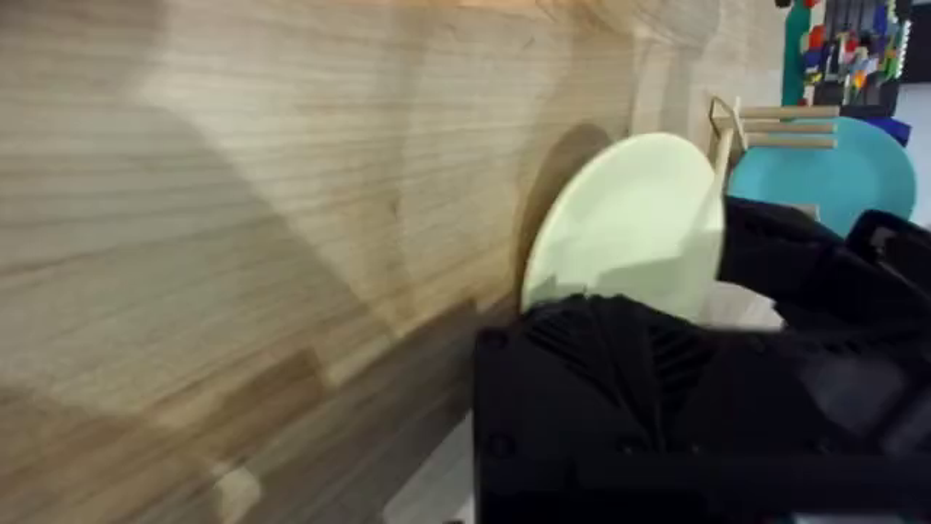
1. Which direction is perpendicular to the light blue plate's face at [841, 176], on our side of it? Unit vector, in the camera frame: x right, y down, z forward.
[-0.50, -0.05, -0.86]
